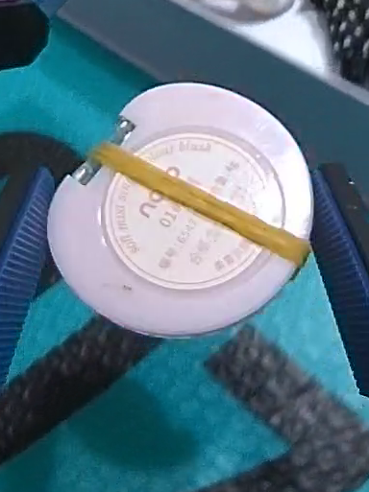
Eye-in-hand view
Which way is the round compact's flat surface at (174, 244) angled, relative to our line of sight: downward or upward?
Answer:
up
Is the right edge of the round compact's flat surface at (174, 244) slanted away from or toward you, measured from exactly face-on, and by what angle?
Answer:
5 degrees toward
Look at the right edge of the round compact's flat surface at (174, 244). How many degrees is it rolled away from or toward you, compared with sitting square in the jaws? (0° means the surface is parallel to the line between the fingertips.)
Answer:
5 degrees toward
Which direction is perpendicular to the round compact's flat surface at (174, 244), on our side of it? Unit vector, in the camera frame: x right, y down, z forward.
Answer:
(-0.08, -0.28, -0.96)
